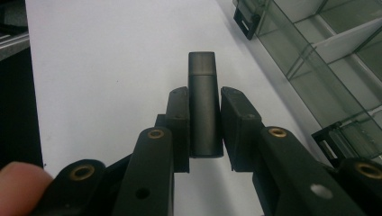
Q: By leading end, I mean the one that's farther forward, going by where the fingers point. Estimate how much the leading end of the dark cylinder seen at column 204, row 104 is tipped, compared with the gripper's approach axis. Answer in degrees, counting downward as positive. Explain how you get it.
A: Ends: upper column 200, row 51; lower column 207, row 157
Axis, lower to upper (right, down, forward): x=-0.03, y=-0.90, z=0.43
Fingers: x=-0.01, y=-0.31, z=0.95
Result: -46
